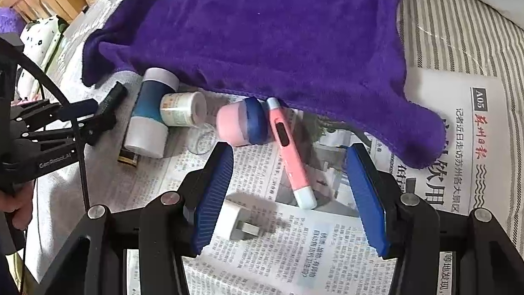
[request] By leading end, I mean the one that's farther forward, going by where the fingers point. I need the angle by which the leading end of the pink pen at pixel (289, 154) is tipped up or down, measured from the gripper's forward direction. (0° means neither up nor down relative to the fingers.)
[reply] 41 degrees up.
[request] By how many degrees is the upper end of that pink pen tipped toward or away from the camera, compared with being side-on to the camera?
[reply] 18 degrees away from the camera.
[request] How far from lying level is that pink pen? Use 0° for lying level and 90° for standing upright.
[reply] 0 degrees.
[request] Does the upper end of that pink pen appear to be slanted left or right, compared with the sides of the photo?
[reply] Left.
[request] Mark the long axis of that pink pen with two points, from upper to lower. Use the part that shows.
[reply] (271, 97) and (309, 209)
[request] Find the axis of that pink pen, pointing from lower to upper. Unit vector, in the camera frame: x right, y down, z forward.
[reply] x=-0.25, y=-0.90, z=0.35
